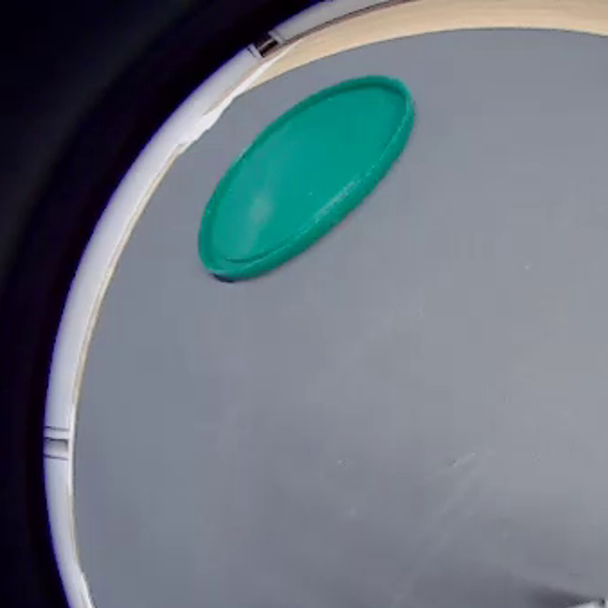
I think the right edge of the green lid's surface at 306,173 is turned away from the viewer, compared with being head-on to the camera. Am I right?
nope
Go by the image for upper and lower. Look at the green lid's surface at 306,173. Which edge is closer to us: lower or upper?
lower
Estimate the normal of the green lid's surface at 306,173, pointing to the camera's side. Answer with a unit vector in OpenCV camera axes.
[-0.55, -0.33, -0.77]
